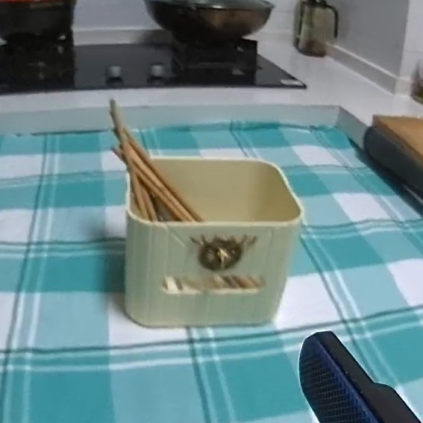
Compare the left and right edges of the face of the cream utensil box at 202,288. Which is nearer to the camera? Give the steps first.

Normal (right, down, forward): [0.15, 0.53, -0.83]
Result: left

